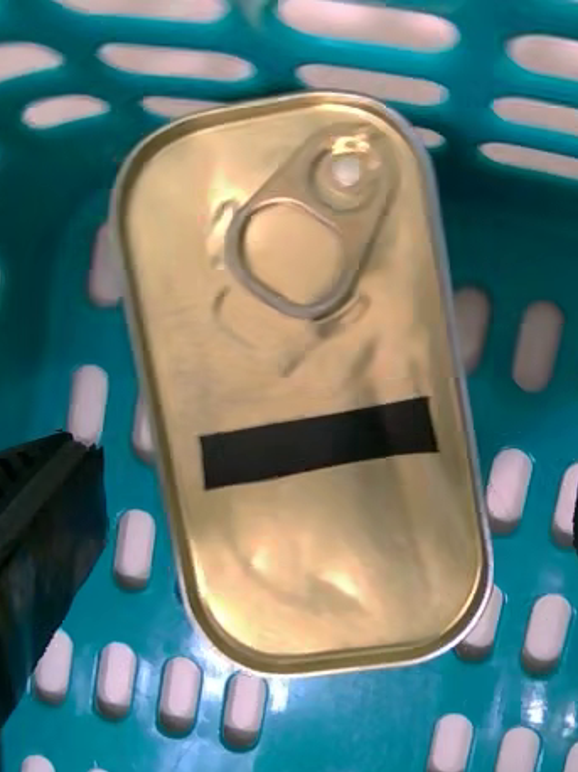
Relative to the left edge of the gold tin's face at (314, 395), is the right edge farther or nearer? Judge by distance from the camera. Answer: nearer
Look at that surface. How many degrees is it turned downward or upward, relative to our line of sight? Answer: 0 deg
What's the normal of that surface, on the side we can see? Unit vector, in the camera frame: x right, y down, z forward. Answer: x=-0.26, y=-0.01, z=-0.97
